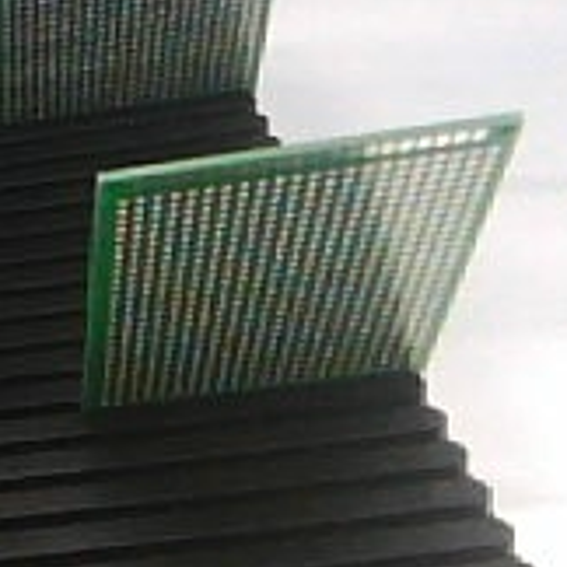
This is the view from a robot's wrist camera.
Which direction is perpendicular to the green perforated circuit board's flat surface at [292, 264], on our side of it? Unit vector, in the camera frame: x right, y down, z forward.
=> x=0.29, y=0.83, z=-0.48
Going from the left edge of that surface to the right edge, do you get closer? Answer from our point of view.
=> no
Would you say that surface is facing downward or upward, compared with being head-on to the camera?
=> down
